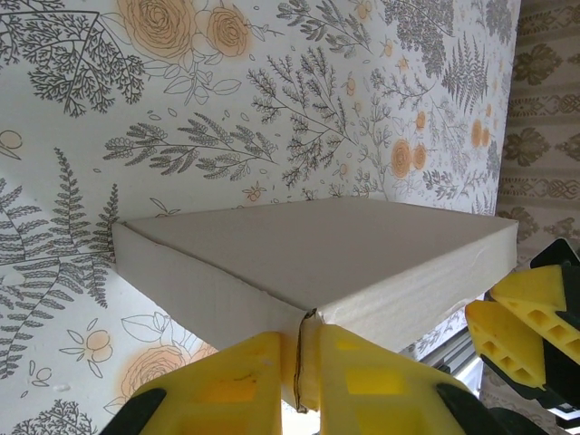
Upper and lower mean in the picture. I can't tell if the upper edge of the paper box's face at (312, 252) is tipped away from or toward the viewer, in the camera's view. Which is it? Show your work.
Normal (right, down, forward): (0.05, -0.98, -0.20)
Result: away from the viewer
